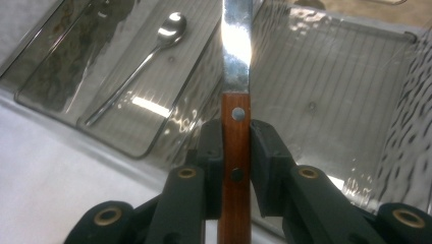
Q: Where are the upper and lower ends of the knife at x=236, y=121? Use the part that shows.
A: x=236, y=0 and x=236, y=243
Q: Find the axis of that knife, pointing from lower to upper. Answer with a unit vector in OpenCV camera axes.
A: x=0.01, y=-1.00, z=0.10
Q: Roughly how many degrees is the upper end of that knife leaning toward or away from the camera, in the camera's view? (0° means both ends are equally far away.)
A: away by 7 degrees
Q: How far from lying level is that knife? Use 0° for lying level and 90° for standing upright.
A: 15 degrees
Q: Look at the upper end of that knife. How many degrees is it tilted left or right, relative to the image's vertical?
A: 0 degrees
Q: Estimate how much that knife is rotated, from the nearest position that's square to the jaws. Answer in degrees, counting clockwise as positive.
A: 0
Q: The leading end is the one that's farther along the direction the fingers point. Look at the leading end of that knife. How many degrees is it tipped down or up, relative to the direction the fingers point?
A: up by 67 degrees
